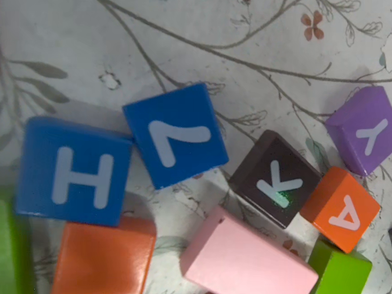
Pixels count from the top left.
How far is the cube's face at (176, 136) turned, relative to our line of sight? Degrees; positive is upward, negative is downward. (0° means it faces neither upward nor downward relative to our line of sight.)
-4

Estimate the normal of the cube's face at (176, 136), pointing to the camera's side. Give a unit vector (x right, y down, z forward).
[0.12, 0.11, -0.99]

